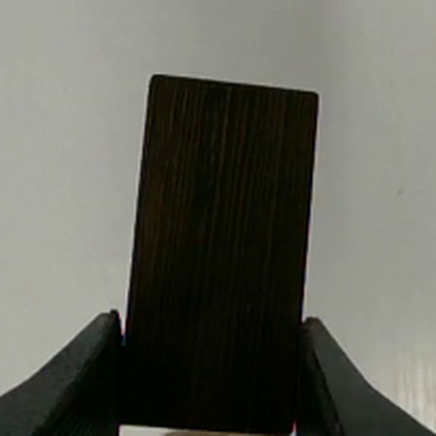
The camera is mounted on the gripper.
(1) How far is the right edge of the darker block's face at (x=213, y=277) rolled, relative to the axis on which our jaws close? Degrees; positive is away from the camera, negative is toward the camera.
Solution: 3
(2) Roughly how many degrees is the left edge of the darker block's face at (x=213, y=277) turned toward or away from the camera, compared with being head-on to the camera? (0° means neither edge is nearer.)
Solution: 0 deg.
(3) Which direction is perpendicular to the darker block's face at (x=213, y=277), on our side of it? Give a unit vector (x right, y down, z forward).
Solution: x=0.01, y=-0.12, z=-0.99
